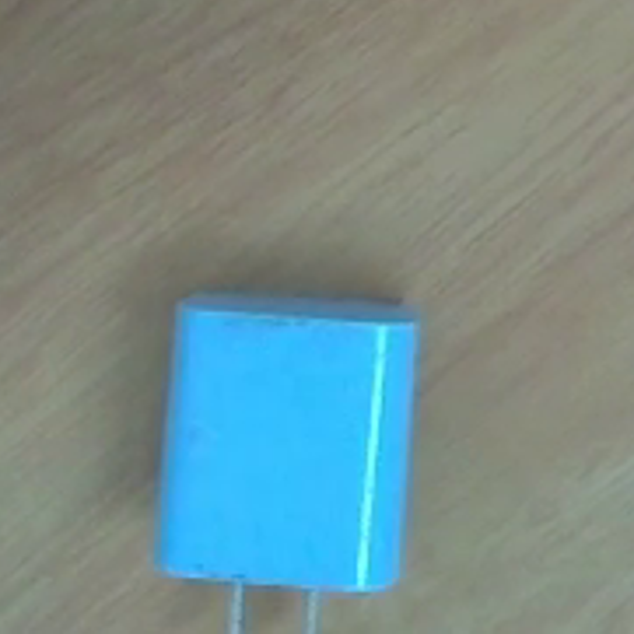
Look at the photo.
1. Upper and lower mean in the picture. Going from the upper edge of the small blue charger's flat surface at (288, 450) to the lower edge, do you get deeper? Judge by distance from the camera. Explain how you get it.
Normal (right, down, forward): x=-0.18, y=0.10, z=-0.98
Result: Yes.
